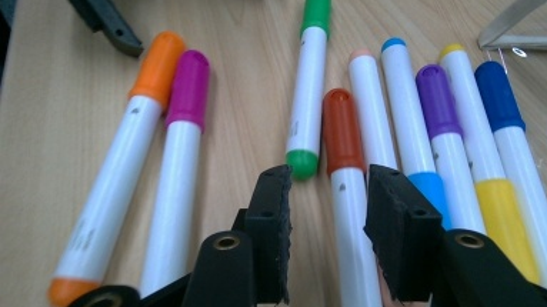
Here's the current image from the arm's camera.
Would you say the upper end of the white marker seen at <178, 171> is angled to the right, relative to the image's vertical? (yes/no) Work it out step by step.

Ends: upper <196, 51>; lower <161, 296>
Result: yes

